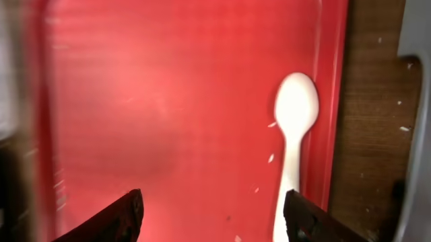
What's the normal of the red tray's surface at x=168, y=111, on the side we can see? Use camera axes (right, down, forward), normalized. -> (-0.21, 0.11, -0.97)
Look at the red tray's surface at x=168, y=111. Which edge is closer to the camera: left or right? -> Right.
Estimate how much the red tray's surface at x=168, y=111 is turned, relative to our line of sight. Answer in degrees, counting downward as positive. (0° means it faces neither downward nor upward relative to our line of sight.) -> 4
